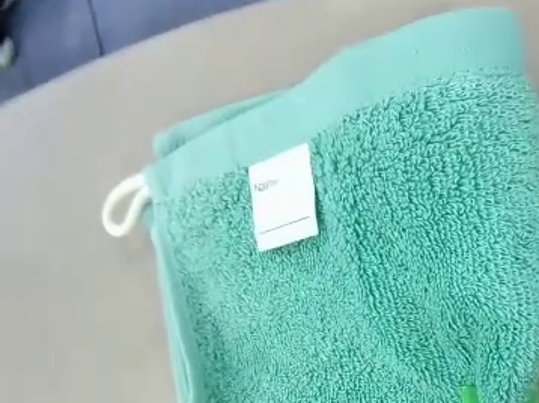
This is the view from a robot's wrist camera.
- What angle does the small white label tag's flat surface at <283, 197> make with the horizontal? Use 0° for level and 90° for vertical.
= 13 deg
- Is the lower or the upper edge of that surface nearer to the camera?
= The lower edge
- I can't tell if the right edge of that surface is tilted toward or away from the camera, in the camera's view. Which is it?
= Toward the camera
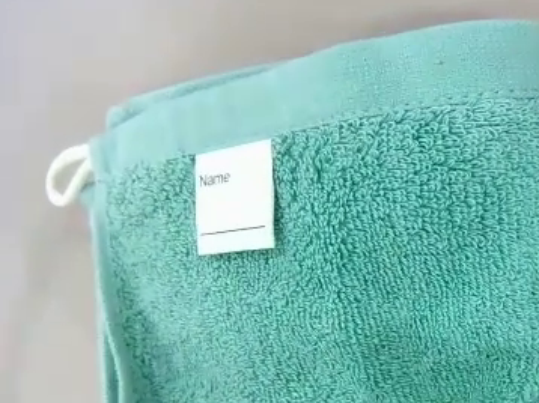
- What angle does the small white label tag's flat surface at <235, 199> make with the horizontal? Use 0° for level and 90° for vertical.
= 5 deg
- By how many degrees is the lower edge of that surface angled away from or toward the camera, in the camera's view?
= Toward the camera by 4 deg
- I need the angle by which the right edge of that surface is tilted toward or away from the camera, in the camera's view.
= Toward the camera by 37 deg
